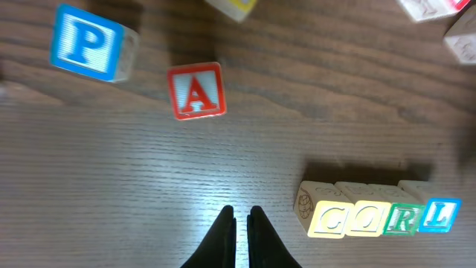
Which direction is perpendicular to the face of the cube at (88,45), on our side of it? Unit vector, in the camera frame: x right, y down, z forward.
x=0.14, y=0.27, z=-0.95

